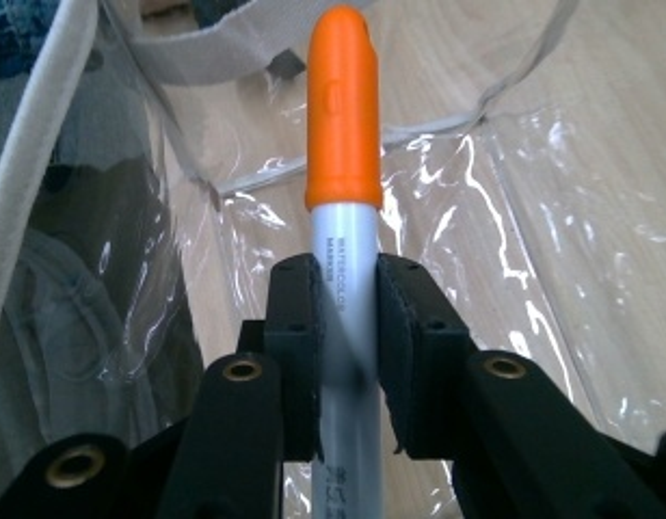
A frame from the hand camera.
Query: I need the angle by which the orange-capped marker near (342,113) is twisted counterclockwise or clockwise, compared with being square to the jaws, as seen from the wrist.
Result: 1 degree clockwise.
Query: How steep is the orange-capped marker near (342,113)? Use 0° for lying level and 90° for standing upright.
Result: 2 degrees.
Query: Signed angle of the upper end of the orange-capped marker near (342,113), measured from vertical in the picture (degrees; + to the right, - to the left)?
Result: 0
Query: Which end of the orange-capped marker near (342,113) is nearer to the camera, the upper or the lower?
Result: The lower end.
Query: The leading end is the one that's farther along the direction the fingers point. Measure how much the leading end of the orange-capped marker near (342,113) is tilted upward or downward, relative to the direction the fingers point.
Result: 60 degrees upward.
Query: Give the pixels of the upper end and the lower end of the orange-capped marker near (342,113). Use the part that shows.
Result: (342,7) and (343,208)
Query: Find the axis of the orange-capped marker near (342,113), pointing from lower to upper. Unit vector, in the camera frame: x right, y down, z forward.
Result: x=0.00, y=-0.98, z=0.20
